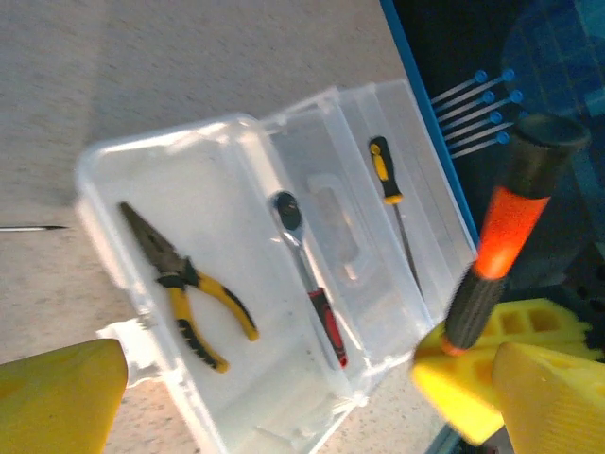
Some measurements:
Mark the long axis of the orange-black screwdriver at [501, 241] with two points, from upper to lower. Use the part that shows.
[557, 115] and [450, 355]
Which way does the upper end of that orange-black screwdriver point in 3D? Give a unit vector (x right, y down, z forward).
[-0.05, -0.74, -0.67]
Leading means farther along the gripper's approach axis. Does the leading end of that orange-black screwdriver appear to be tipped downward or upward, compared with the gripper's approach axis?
downward
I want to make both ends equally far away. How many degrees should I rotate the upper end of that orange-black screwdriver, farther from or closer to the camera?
turn it farther from the camera by 45 degrees
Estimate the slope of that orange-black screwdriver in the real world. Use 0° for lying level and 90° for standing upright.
39 degrees
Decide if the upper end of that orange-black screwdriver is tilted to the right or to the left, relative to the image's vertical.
to the right
